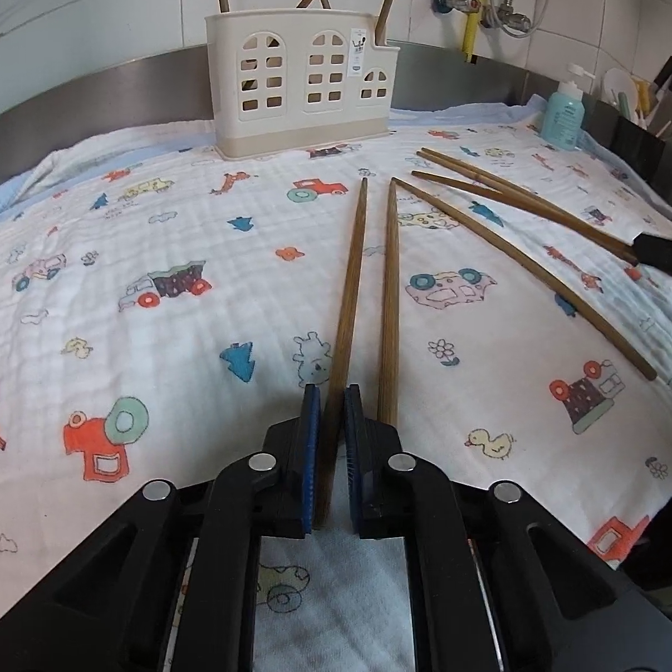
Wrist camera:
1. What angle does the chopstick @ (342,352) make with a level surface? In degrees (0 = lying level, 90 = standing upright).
0°
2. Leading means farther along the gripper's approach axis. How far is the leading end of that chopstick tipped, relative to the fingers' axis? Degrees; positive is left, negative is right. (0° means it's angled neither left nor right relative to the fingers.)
-9
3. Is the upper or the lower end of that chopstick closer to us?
the lower end
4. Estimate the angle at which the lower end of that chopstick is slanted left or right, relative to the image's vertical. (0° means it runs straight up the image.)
8° left
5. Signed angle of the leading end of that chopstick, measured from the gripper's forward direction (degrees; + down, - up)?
-31
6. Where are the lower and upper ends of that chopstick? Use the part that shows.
(316,524) and (365,177)
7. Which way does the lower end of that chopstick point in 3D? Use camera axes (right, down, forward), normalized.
x=-0.12, y=0.77, z=-0.62
